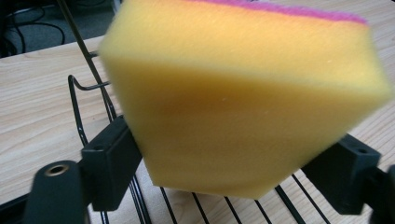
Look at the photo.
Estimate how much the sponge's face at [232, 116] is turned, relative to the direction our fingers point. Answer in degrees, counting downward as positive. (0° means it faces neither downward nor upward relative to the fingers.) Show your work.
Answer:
Normal (right, down, forward): (-0.12, 0.80, -0.58)
Fingers: (0.00, -0.30, 0.95)
Result: 36
